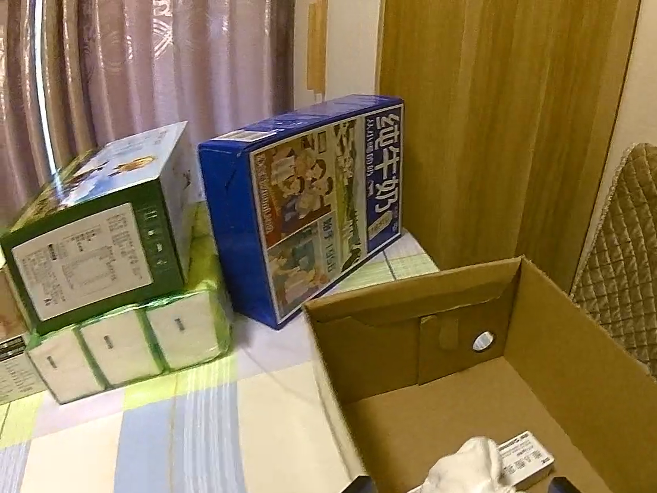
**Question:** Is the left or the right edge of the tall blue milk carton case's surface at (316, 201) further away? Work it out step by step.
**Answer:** Normal (right, down, forward): [0.75, 0.23, -0.61]
Result: right

